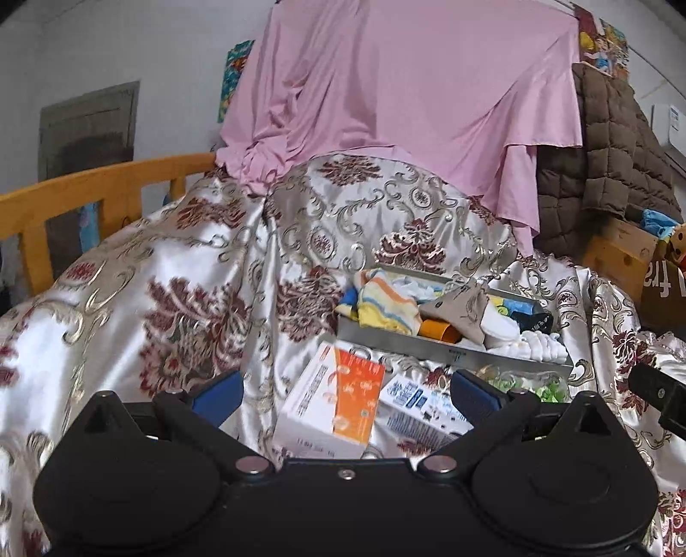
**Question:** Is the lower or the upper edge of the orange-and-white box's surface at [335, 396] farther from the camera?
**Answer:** Upper

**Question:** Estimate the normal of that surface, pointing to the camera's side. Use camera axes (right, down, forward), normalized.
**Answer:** (0.29, -0.89, -0.35)

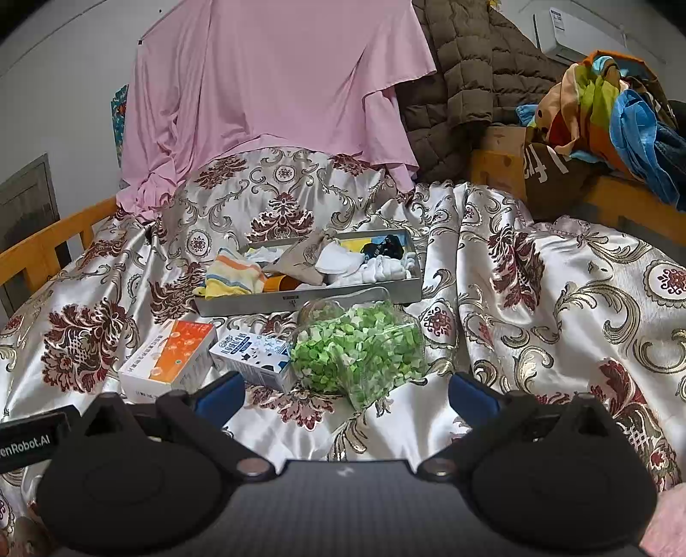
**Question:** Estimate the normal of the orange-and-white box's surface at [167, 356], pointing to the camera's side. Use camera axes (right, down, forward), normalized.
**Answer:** (0.06, -0.93, -0.37)

